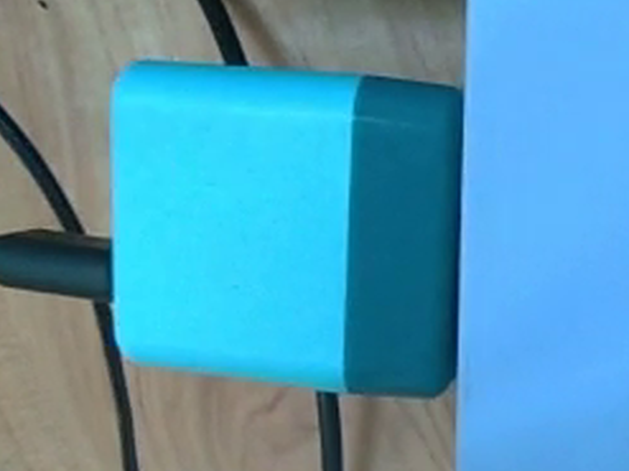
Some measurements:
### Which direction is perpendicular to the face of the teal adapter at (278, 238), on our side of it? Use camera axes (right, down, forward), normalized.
x=-0.34, y=0.10, z=-0.94

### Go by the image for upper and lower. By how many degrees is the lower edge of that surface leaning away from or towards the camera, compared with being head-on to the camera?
Away by 6°.

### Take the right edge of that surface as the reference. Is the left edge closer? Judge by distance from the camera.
No.

